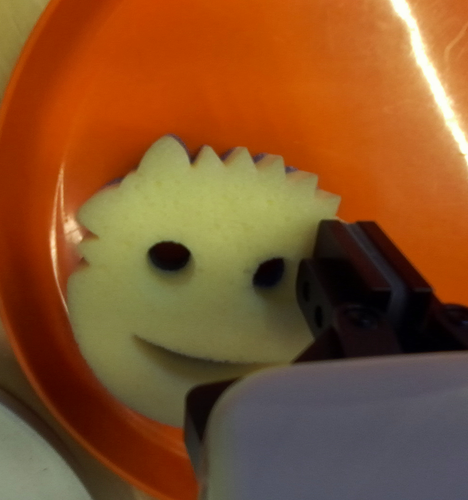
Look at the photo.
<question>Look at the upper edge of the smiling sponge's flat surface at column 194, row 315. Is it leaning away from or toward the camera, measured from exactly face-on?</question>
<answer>Toward.</answer>
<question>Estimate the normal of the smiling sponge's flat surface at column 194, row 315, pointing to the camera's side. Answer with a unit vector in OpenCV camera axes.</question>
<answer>(0.05, 0.24, -0.97)</answer>
